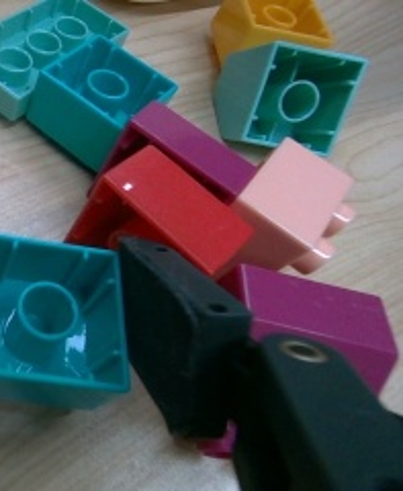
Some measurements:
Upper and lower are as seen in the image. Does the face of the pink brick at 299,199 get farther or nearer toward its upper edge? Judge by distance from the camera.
Farther.
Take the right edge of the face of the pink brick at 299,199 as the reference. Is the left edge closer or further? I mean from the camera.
Closer.
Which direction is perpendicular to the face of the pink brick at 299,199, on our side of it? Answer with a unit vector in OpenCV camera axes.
(0.52, -0.48, -0.71)
